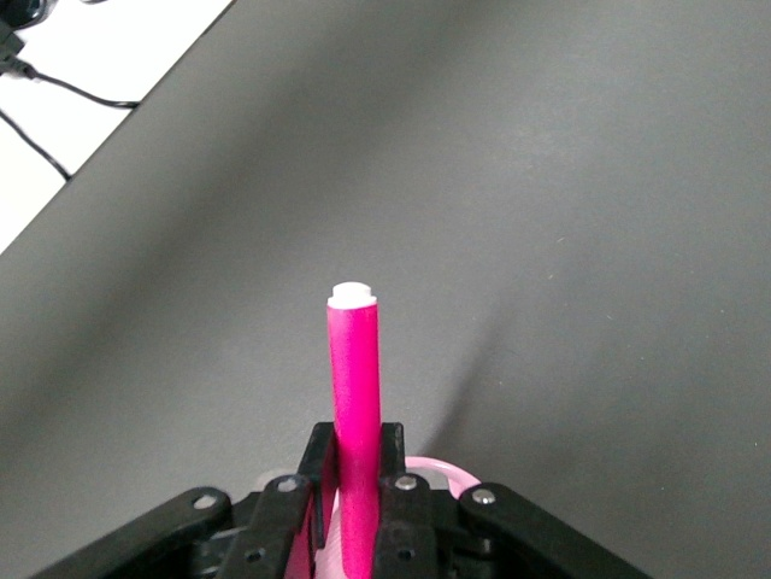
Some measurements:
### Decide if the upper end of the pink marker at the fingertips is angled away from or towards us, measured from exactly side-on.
Towards.

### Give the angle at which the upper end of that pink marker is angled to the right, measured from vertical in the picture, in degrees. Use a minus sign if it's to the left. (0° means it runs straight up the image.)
-3

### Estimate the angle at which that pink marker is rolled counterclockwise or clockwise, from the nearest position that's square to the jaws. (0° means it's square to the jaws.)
1 degree CCW.

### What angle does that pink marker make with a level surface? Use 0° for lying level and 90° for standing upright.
24 degrees.

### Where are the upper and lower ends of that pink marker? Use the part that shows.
(348,282) and (364,578)

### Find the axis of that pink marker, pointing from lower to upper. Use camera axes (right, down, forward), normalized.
(-0.04, -1.00, -0.09)

